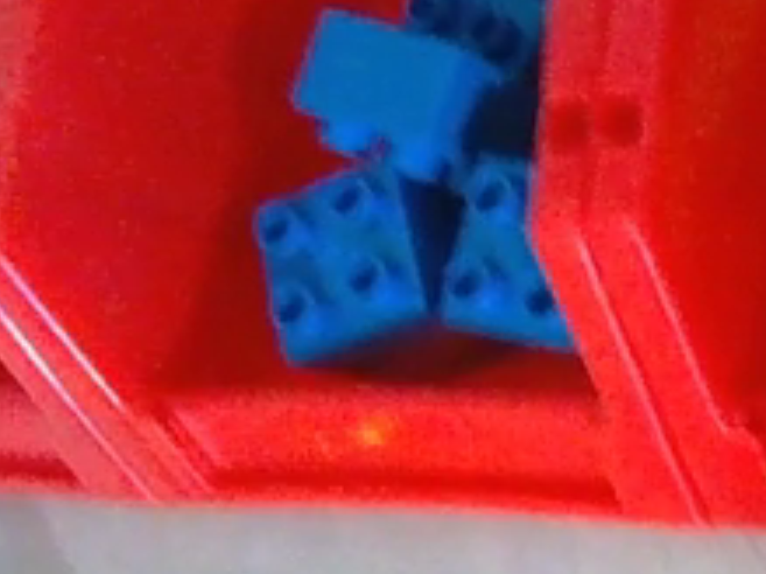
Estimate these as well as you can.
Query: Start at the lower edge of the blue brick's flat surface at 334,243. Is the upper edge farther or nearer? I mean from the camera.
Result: farther
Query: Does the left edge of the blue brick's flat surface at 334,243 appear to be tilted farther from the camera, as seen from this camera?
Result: yes
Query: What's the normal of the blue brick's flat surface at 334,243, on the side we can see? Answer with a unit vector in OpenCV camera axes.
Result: x=-0.59, y=-0.17, z=-0.79
